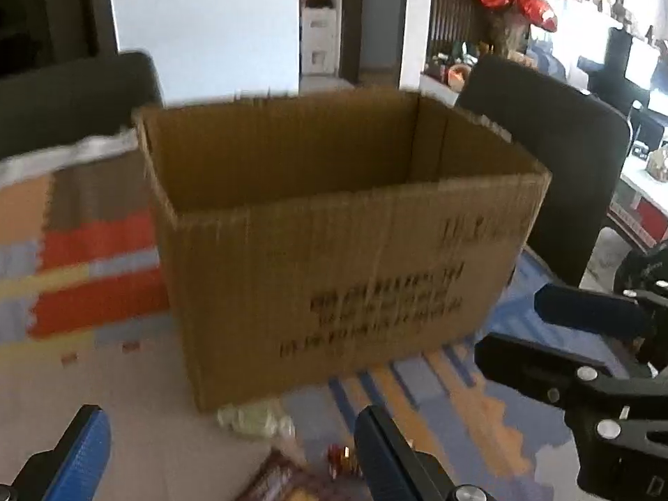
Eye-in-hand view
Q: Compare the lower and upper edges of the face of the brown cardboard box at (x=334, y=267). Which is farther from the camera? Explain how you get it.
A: Normal (right, down, forward): x=0.40, y=0.61, z=-0.68
Result: The lower edge.
